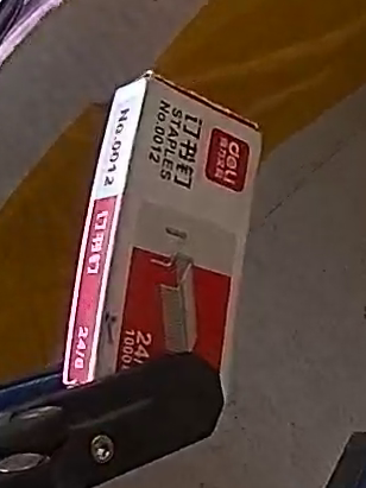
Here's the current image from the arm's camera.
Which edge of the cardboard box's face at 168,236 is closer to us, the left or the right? left
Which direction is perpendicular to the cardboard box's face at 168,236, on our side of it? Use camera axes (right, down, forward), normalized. [0.56, -0.07, -0.83]
